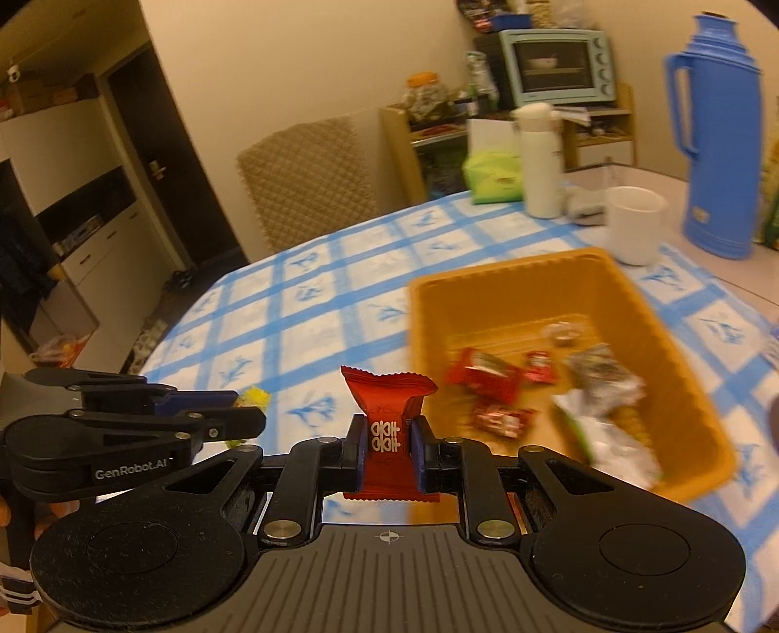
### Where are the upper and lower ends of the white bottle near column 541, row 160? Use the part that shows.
column 534, row 103 and column 545, row 218

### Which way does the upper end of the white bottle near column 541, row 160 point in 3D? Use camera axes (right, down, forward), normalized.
x=-0.24, y=-0.77, z=-0.59

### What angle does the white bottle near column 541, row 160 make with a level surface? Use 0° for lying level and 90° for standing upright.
89°.

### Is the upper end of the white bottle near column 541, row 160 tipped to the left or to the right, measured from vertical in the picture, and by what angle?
Left by 6°.

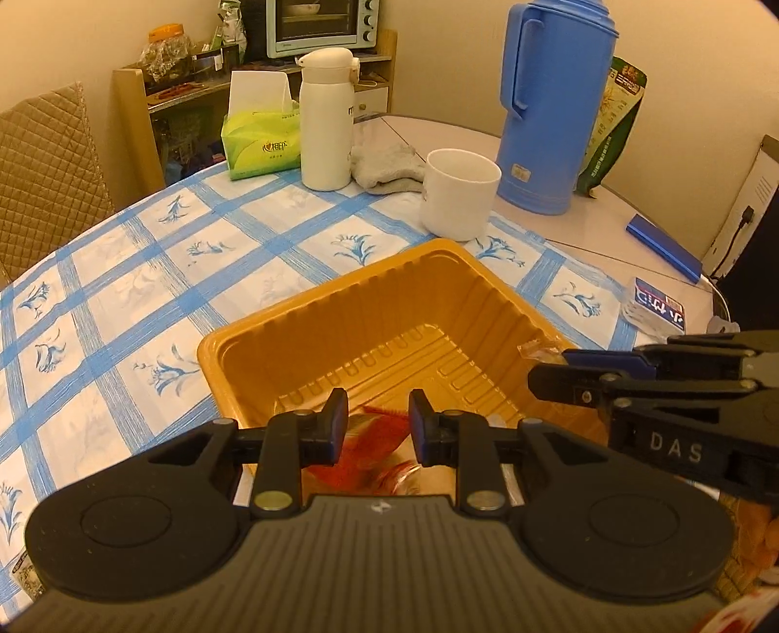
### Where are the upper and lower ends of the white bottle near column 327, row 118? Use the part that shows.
column 331, row 47 and column 324, row 190

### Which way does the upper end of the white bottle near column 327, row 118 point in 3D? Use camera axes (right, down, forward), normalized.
x=0.13, y=-0.67, z=-0.73

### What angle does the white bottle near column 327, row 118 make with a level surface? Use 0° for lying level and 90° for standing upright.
87°.

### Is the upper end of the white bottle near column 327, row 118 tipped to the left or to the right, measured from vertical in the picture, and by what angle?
Right by 3°.

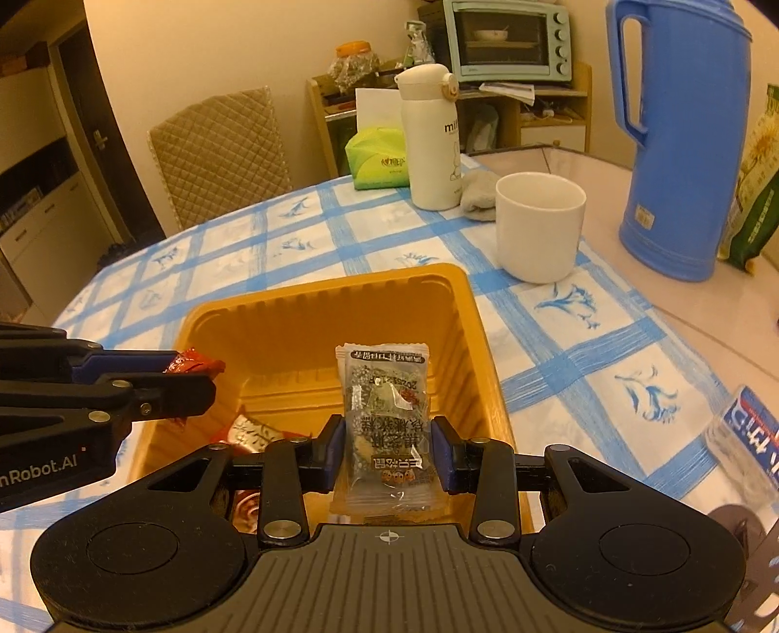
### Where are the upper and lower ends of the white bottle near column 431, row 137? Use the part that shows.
column 424, row 64 and column 436, row 210

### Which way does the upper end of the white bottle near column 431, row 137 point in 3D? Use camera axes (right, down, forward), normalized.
x=-0.12, y=-0.73, z=-0.67

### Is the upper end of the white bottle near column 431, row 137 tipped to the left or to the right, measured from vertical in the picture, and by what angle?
Left by 5°.

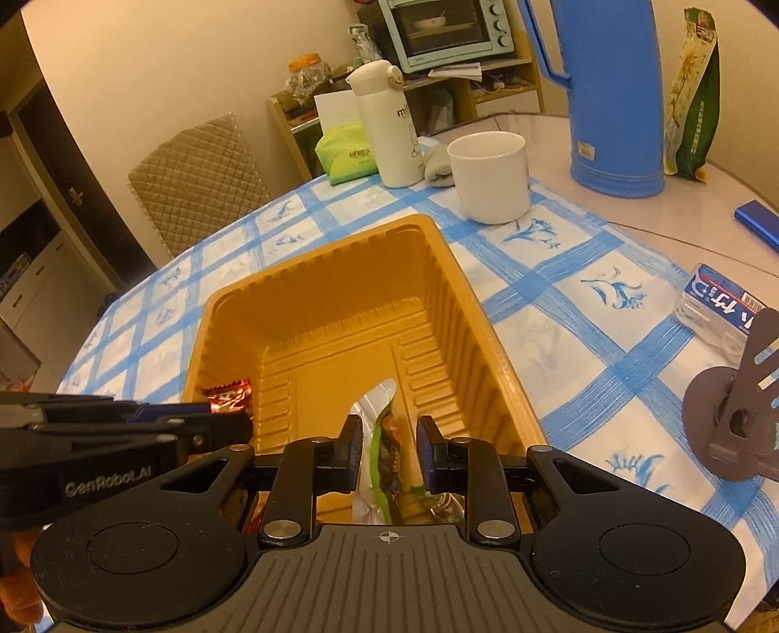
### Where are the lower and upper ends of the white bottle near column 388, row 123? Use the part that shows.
column 407, row 186 and column 369, row 62

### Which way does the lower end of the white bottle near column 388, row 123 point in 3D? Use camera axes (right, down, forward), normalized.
x=0.26, y=0.70, z=0.67

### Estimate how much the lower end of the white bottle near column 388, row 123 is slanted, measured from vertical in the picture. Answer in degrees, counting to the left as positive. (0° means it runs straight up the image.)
-17

